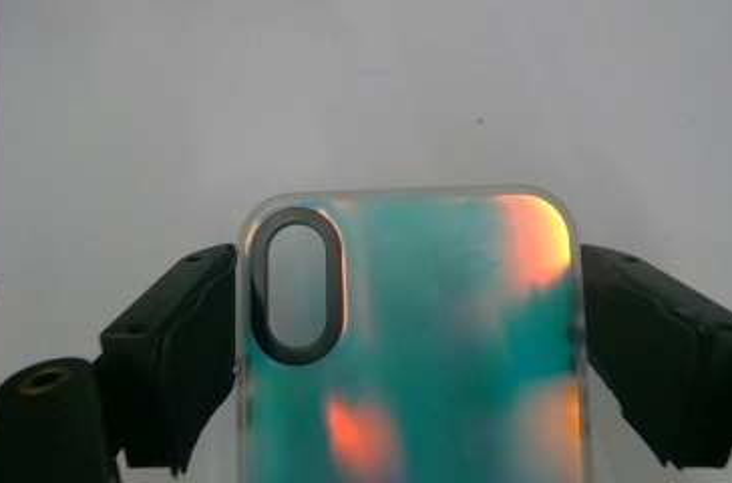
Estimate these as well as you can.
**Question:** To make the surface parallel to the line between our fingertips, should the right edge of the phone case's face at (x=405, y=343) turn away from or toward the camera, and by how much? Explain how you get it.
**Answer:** Normal (right, down, forward): x=0.04, y=-0.12, z=-0.99
Line between the fingertips: x=1.00, y=0.01, z=0.01
Result: Turn it toward the camera by 2 degrees

